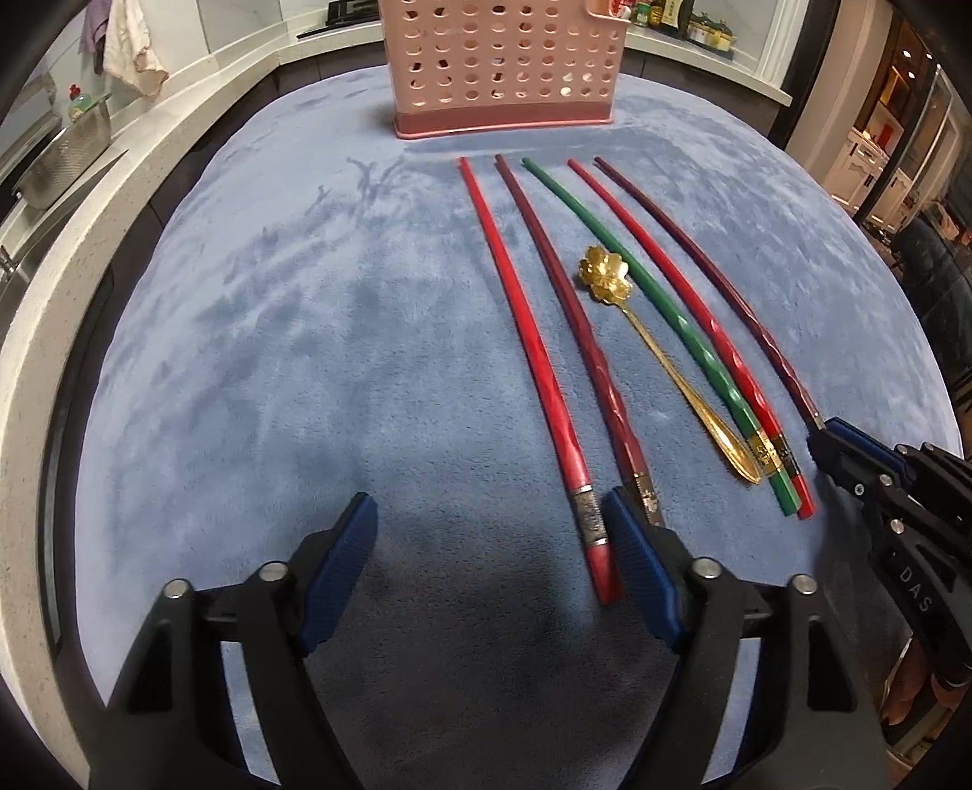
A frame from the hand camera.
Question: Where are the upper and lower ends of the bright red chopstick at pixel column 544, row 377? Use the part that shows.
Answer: column 460, row 158 and column 612, row 601

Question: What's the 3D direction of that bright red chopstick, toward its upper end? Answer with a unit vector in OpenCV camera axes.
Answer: x=-0.23, y=-0.88, z=0.43

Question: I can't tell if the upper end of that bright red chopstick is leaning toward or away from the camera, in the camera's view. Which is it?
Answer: Away

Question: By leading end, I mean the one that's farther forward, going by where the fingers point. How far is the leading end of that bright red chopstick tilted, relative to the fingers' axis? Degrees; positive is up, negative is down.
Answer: 49

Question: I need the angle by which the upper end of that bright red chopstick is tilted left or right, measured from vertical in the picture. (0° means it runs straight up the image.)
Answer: Left by 19 degrees

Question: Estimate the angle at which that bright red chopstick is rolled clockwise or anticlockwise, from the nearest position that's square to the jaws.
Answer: Anticlockwise by 17 degrees

